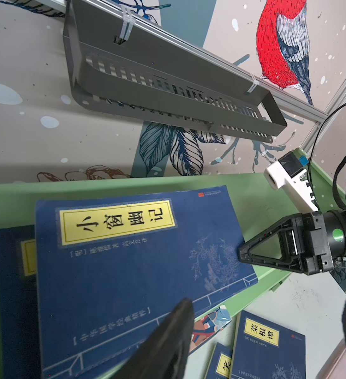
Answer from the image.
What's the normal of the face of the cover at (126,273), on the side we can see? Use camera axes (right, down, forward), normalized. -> [0.26, -0.59, -0.77]
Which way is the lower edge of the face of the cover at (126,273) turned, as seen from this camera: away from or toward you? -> toward me
